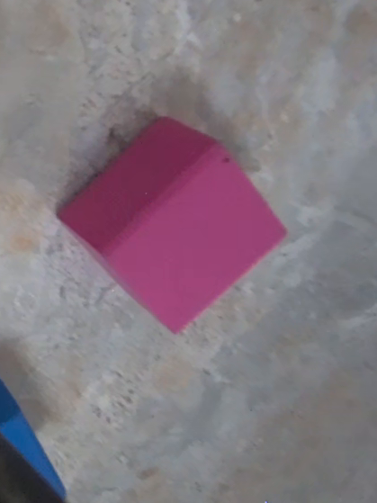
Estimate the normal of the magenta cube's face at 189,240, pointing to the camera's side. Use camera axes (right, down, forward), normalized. (0.63, 0.47, -0.62)
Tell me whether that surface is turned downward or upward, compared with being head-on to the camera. Downward
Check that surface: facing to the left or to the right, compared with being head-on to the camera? To the right
